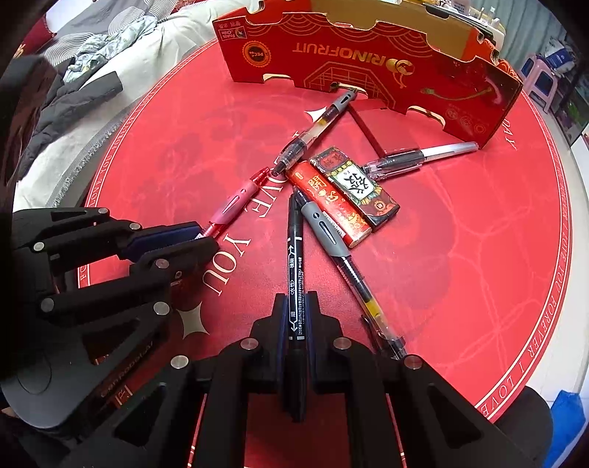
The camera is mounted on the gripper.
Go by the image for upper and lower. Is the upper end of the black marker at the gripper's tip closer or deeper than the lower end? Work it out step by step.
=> Ends: upper 294,194; lower 297,421
Axis, lower to upper (right, down, forward): x=-0.01, y=-0.89, z=0.46
Result: deeper
